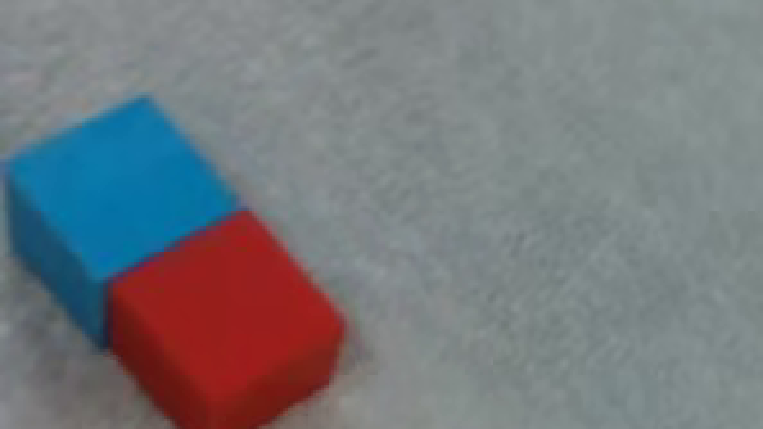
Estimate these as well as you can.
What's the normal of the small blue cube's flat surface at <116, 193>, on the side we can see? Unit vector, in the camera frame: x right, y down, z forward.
(0.11, -0.48, -0.87)
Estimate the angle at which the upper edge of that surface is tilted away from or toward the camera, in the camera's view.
29 deg away from the camera
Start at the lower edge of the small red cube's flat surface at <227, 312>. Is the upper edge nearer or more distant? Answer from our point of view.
more distant
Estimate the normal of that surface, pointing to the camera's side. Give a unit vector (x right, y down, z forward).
(0.12, -0.47, -0.87)
